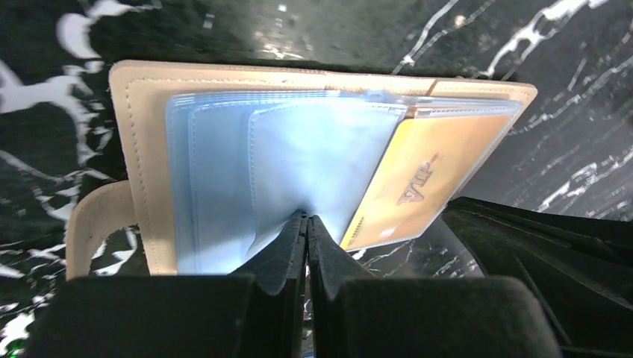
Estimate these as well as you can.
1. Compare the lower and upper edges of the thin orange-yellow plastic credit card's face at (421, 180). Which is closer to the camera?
the upper edge
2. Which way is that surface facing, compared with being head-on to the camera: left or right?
right
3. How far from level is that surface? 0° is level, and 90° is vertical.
2°
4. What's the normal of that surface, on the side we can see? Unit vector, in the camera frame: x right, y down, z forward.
x=0.38, y=0.67, z=-0.64
